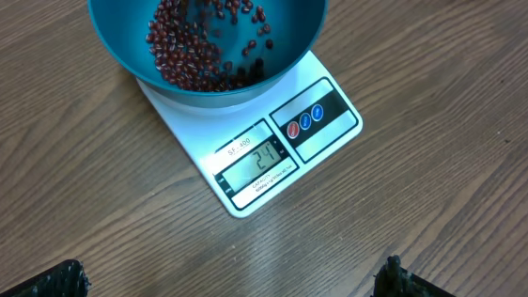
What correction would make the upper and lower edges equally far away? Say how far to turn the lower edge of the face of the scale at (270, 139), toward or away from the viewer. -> turn it 12° away from the viewer
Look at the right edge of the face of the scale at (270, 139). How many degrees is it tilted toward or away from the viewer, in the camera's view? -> 11° away
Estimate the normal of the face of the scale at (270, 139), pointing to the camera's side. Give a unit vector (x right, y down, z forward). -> [0.17, -0.18, -0.97]
